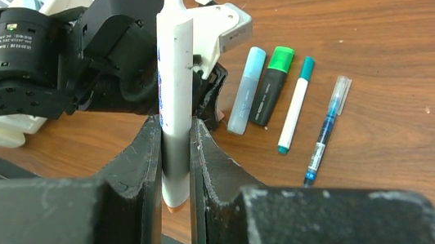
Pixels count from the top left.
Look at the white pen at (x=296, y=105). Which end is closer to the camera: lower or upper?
lower
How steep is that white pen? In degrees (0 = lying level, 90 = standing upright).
0 deg
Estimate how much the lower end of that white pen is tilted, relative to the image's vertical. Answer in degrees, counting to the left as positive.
17
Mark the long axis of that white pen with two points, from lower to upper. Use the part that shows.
(x=281, y=153) and (x=310, y=57)
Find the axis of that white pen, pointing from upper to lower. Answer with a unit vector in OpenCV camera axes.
[-0.34, 0.93, -0.16]
